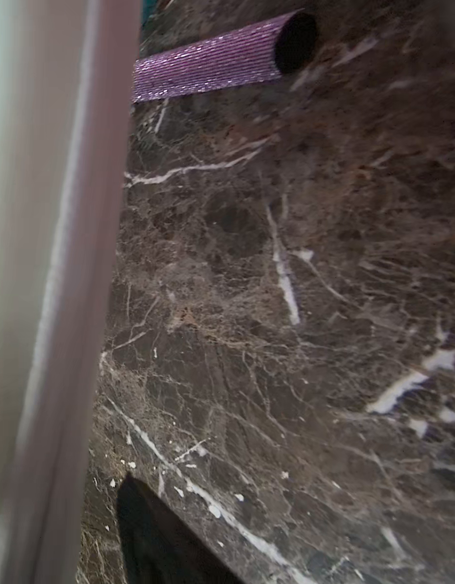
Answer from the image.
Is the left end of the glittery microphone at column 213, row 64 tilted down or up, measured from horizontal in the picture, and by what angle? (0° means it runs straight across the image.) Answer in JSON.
{"direction": "down", "degrees": 14}

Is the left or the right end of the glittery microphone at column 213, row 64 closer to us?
right

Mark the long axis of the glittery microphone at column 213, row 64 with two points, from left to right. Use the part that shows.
column 133, row 84 and column 317, row 38

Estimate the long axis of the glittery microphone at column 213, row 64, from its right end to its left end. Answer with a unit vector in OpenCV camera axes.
[-0.70, -0.39, 0.60]

